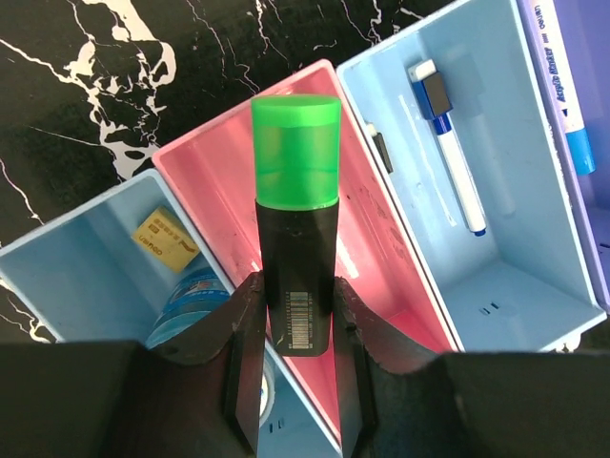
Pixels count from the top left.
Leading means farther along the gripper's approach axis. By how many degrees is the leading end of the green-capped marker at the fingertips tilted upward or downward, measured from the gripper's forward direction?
Upward by 72 deg.
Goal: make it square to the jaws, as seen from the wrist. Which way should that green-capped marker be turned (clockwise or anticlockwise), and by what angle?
0 deg.
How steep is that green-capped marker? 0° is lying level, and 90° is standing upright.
16 deg.
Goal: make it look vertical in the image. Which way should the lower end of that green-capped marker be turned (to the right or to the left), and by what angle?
0 deg.
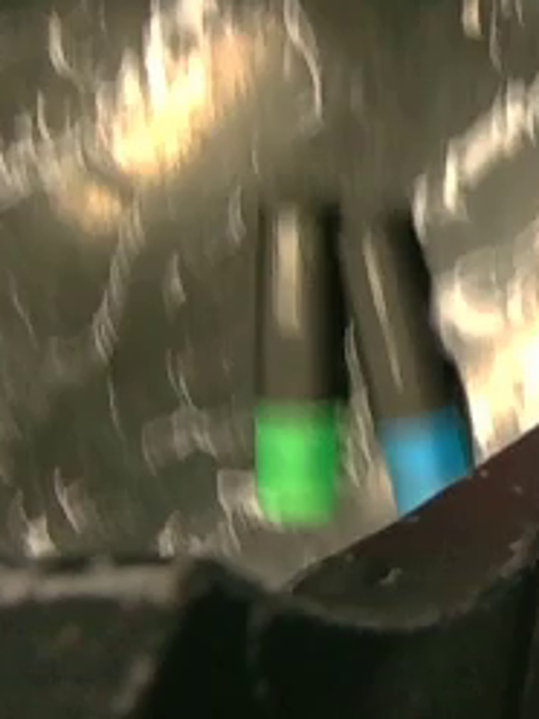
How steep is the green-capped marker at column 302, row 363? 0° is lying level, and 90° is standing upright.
2 deg.
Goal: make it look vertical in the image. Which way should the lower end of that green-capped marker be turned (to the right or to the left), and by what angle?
0 deg.
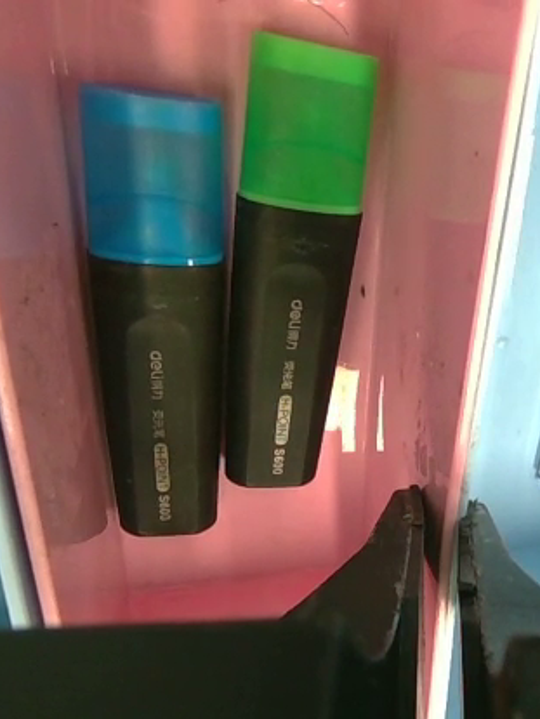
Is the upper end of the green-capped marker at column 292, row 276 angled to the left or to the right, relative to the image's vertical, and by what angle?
To the right by 6 deg.
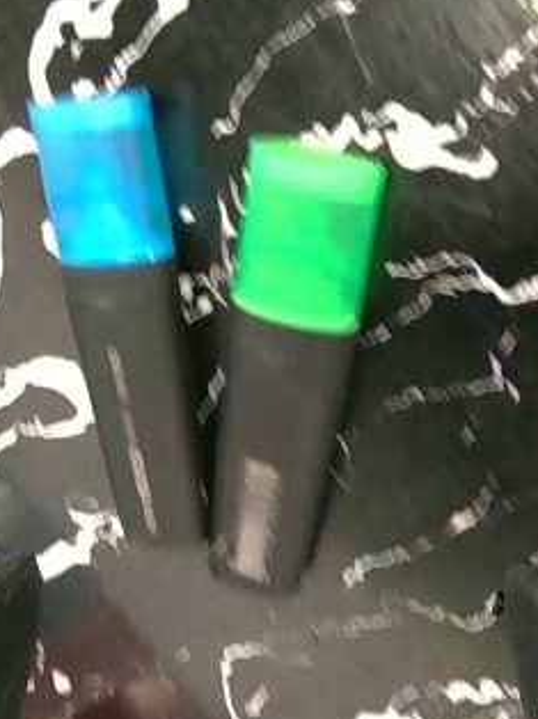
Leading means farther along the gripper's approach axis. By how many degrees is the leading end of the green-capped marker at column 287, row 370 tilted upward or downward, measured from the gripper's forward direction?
Upward by 73 deg.
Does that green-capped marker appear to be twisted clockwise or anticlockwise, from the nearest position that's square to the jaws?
Clockwise.
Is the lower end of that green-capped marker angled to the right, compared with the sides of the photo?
No.
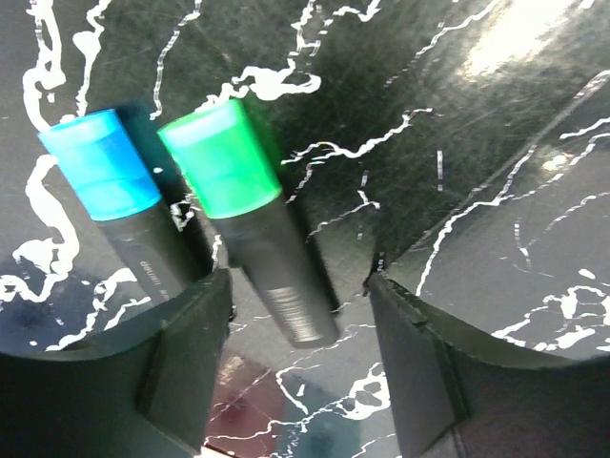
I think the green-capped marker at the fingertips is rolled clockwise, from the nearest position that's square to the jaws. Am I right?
No.
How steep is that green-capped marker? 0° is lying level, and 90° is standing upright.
6 deg.
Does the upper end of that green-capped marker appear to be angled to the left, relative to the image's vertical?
Yes.
